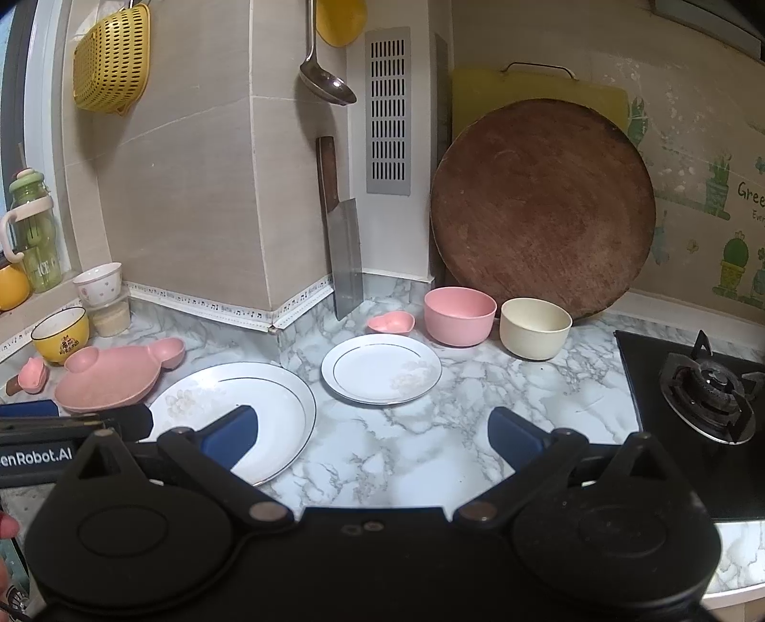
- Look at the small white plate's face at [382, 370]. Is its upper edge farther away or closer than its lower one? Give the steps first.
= Normal (right, down, forward): [-0.04, -0.87, -0.49]
Result: farther away
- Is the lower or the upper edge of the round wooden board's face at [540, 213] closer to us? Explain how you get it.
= Normal (right, down, forward): [-0.29, 0.47, -0.83]
Result: upper
